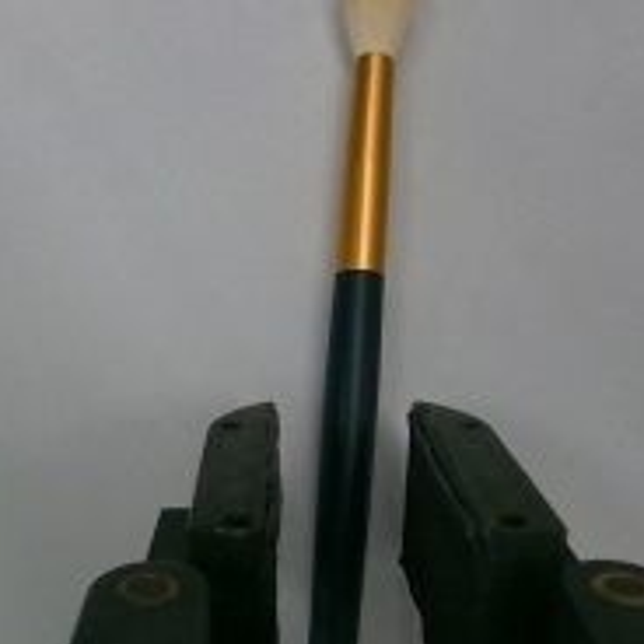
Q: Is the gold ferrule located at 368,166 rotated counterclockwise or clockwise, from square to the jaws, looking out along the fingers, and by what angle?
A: 5 degrees CW
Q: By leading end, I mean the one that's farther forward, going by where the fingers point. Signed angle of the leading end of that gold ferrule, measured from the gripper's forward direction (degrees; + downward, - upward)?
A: -64
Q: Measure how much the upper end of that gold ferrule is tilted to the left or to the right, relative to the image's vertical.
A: 4 degrees right
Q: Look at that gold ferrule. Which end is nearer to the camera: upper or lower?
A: lower
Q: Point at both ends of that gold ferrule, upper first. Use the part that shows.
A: 376,54 and 360,270
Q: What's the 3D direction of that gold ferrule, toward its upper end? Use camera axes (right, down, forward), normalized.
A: x=0.07, y=-0.96, z=0.26
